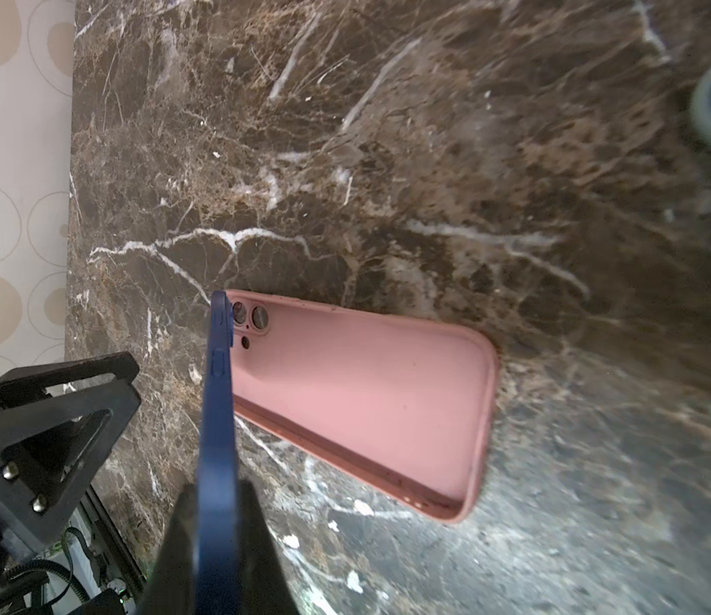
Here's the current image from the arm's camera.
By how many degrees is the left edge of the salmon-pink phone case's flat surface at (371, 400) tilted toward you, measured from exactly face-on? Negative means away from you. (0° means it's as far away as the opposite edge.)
-26
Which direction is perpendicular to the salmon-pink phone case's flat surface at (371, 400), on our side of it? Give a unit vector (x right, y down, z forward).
x=-0.45, y=0.07, z=-0.89
